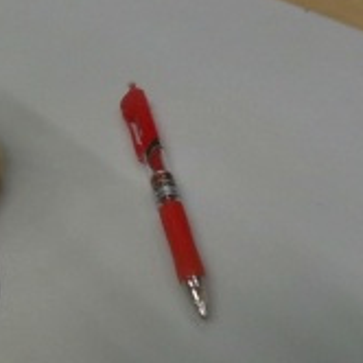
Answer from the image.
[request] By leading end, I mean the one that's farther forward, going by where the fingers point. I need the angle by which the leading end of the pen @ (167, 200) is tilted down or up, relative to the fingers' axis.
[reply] Up by 29 degrees
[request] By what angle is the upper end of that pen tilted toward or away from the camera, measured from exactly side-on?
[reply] Away by 43 degrees
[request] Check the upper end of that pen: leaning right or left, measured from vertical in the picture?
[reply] Left
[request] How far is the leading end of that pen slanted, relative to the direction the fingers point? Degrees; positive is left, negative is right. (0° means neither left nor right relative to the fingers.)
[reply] 17
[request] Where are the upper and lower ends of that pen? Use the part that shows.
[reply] (128, 85) and (206, 317)
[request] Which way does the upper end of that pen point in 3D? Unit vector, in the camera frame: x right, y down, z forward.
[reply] (-0.26, -0.70, 0.67)
